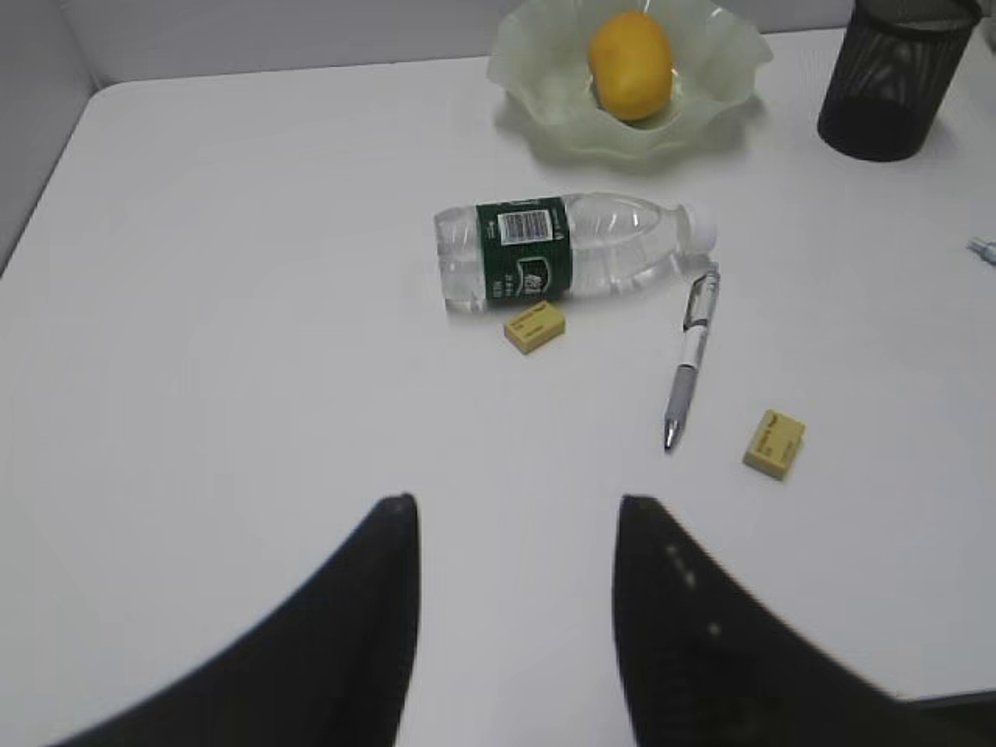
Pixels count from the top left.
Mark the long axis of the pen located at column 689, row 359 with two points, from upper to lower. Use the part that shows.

column 710, row 265 and column 669, row 451

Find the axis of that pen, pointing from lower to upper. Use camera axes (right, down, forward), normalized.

x=0.31, y=-0.76, z=0.57

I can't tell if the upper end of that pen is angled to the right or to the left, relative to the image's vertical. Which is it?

Right.

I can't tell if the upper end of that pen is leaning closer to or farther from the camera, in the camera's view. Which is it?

Farther.

